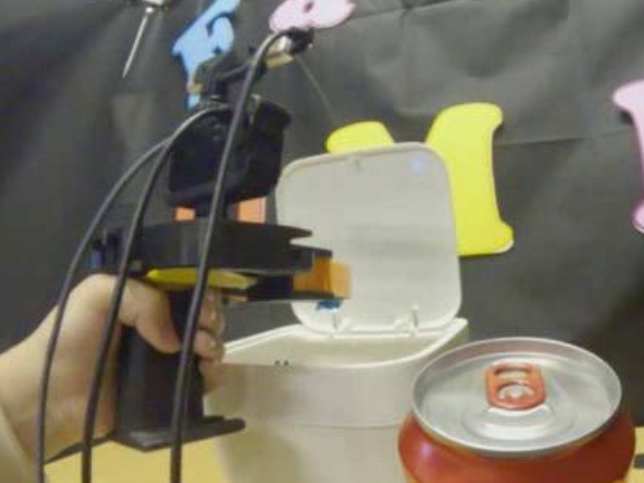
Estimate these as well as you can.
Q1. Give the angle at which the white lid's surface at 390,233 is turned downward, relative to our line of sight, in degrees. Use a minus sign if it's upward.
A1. 4

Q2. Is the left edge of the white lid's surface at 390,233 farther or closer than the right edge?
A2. farther

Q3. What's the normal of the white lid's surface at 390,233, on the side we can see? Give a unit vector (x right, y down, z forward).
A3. [-0.50, 0.09, -0.86]

